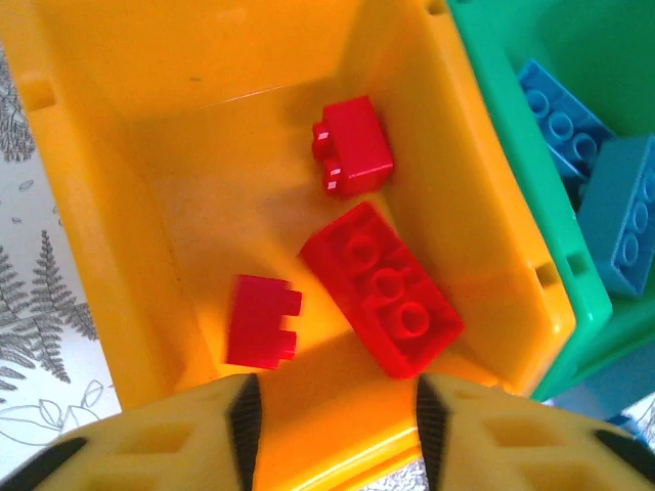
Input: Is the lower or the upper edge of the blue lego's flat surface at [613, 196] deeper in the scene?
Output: upper
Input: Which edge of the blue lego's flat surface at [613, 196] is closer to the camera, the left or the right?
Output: right
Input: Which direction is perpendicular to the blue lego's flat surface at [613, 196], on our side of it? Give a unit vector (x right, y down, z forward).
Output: x=-0.73, y=-0.44, z=-0.52
